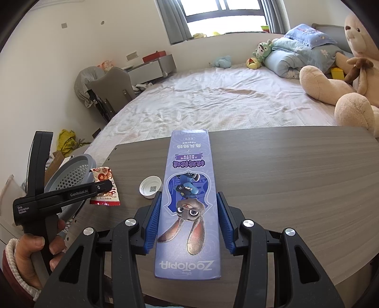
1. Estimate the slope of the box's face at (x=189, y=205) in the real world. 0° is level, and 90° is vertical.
10 deg.
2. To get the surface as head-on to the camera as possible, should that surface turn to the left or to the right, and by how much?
Turn it 6 deg right.
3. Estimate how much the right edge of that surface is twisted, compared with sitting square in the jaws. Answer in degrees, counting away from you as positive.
-6
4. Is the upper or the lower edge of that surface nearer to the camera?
Lower.
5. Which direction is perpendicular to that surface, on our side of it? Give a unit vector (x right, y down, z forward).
[-0.09, -0.70, -0.71]
